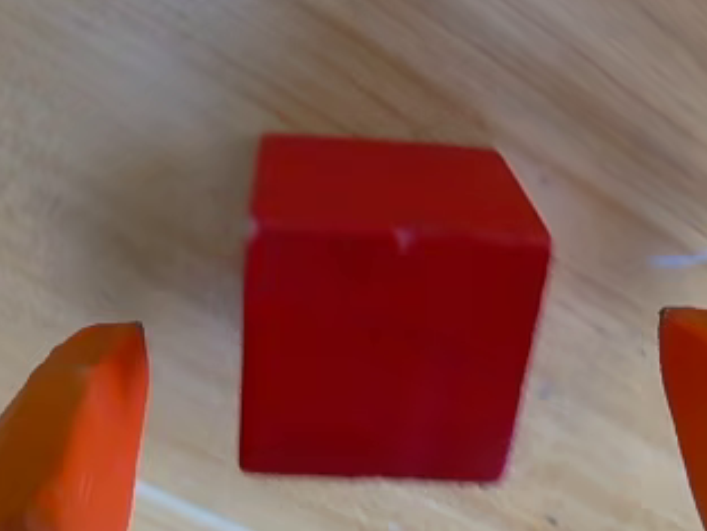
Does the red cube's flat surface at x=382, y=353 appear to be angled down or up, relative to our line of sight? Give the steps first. Normal (right, down, forward): x=0.06, y=0.42, z=-0.90
Result: Down
